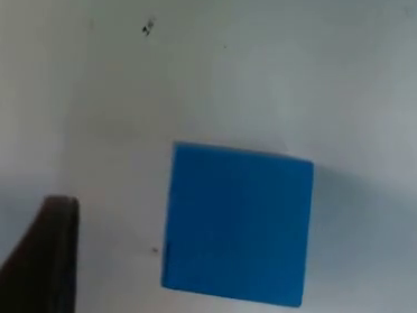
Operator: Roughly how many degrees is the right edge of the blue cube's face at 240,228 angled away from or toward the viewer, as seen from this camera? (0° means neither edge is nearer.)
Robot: 5 deg away from the viewer
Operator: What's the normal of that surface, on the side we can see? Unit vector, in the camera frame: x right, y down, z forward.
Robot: x=0.05, y=0.04, z=-1.00
